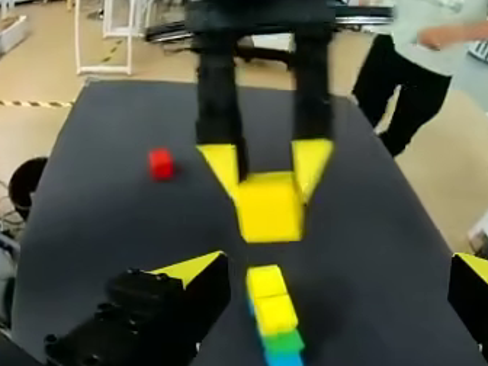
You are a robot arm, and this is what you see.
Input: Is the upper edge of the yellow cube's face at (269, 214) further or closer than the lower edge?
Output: closer
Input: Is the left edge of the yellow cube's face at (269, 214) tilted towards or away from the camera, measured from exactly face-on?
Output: away
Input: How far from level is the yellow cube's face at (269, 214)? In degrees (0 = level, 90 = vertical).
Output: 65°
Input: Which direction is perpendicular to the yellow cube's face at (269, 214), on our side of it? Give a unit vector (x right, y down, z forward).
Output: (-0.22, 0.32, -0.92)
